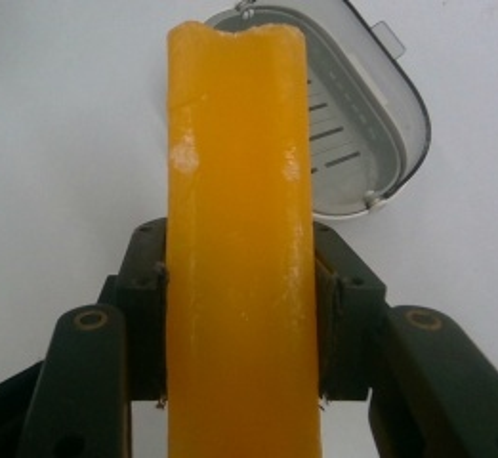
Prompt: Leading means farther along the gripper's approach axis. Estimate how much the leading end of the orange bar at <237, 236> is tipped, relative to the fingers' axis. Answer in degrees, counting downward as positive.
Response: -66

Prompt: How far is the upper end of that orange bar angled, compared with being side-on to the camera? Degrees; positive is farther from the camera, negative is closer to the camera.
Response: 7

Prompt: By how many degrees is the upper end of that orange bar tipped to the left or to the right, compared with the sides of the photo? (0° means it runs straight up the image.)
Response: left by 2°

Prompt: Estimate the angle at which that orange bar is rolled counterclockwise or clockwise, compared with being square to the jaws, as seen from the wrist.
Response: CCW by 2°

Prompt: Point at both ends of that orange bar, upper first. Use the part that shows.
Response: <229, 19> and <246, 457>

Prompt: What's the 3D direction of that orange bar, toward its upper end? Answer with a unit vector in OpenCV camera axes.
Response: [-0.04, -0.99, 0.11]

